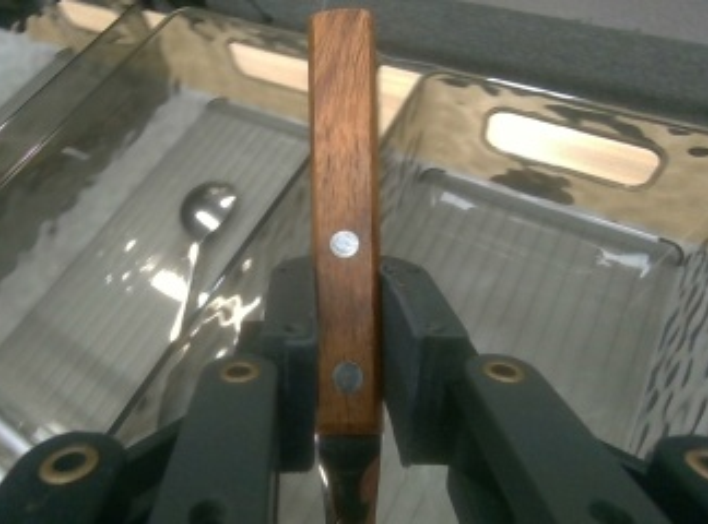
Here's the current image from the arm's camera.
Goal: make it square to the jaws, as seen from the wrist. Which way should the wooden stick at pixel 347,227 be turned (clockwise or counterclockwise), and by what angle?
Turn it clockwise by 1°.
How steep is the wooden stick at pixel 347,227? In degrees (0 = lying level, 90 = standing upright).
22°.
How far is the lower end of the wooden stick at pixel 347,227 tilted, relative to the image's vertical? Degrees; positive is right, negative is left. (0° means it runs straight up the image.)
1
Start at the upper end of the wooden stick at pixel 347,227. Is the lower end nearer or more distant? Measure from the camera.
Nearer.
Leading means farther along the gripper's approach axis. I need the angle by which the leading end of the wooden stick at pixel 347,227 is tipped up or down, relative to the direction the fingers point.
Up by 65°.
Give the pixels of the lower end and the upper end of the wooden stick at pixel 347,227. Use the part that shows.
350,434 and 343,9
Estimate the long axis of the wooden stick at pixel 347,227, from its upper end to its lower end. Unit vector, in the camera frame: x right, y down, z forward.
(0.02, 0.99, -0.13)
